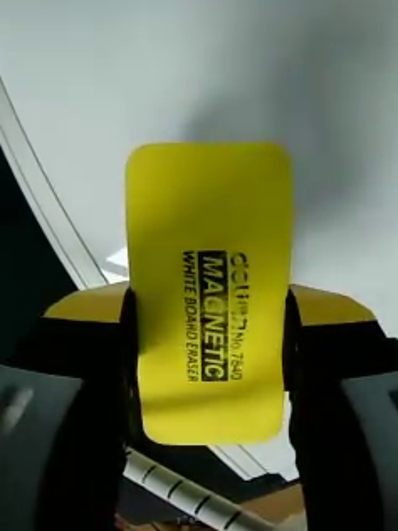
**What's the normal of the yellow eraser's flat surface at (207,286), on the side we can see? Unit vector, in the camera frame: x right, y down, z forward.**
x=-0.02, y=0.18, z=-0.98

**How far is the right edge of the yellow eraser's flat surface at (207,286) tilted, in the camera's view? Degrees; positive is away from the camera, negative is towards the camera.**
0

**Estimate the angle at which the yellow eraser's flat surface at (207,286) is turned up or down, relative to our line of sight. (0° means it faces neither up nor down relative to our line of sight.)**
14° down

